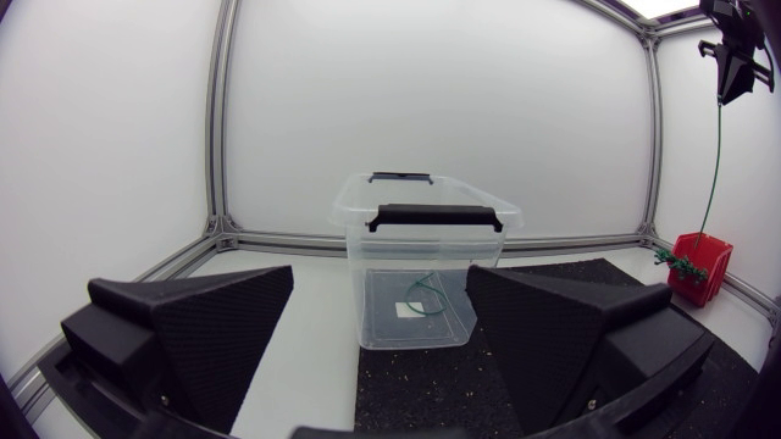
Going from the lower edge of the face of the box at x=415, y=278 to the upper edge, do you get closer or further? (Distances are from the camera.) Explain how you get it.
Normal (right, down, forward): [0.03, 0.44, -0.90]
Result: closer
